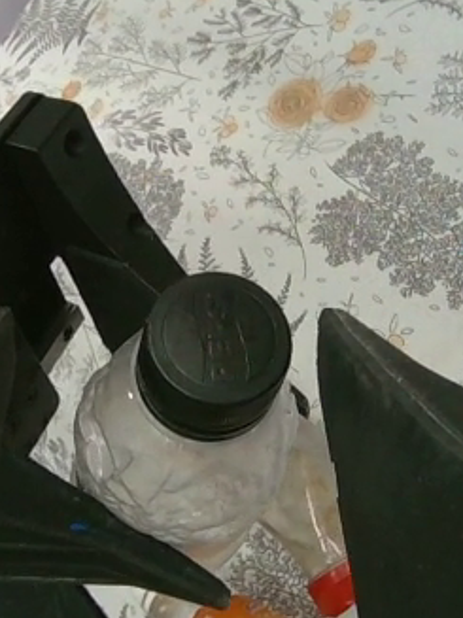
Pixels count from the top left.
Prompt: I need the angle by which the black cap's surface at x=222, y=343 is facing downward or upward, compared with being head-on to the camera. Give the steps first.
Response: Normal (right, down, forward): [0.08, -0.41, -0.91]
Result: upward by 22 degrees

